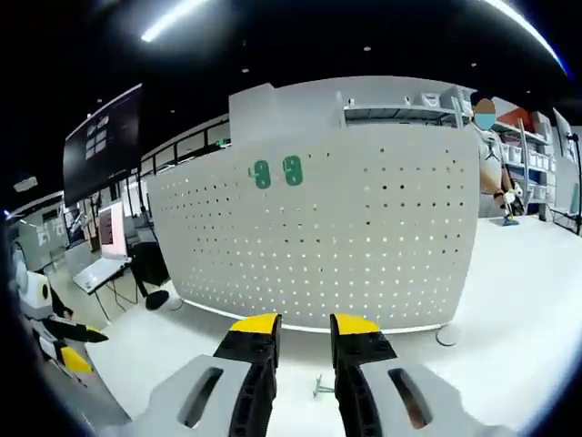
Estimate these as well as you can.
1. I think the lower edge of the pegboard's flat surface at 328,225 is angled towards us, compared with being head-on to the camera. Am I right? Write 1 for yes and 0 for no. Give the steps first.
Normal (right, down, forward): [-0.32, 0.25, -0.91]
Result: 0
